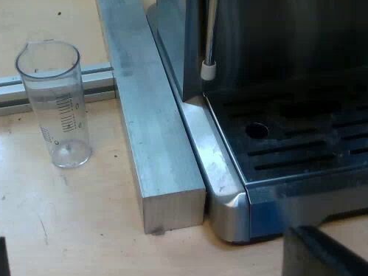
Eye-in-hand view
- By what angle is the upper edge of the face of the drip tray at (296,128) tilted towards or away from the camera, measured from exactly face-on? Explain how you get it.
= Normal (right, down, forward): (0.04, -0.70, -0.71)
Result: 47 deg away from the camera
